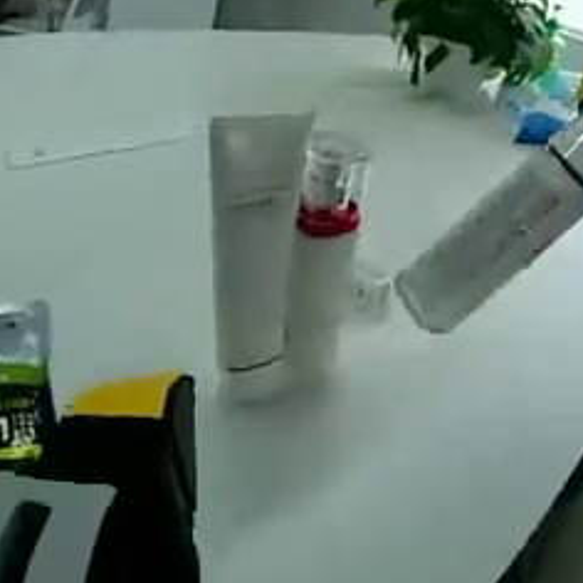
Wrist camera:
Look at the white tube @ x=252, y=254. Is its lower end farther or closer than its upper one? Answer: farther
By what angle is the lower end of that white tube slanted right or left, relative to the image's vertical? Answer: left by 2 degrees
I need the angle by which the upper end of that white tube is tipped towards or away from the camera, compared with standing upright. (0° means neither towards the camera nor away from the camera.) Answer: away from the camera by 2 degrees
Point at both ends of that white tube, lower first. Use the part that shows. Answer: x=252, y=400 and x=263, y=107
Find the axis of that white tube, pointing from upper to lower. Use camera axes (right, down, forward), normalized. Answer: x=-0.07, y=0.81, z=0.58
